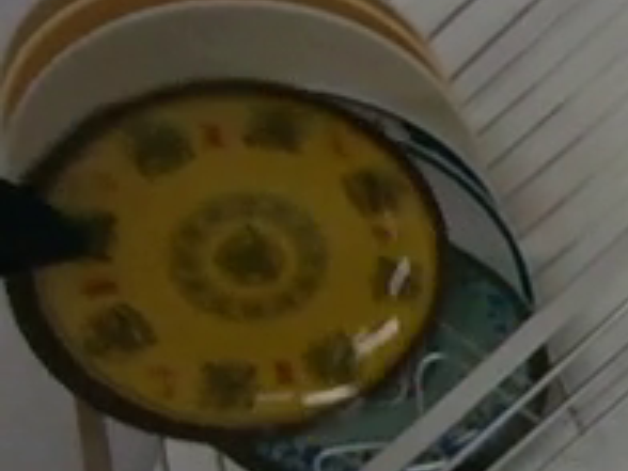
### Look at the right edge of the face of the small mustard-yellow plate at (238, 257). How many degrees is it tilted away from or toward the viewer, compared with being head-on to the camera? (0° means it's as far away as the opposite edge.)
toward by 5 deg

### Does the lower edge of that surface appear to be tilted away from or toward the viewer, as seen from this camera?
away

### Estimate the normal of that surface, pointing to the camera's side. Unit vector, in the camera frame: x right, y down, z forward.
[-0.03, 0.20, -0.98]

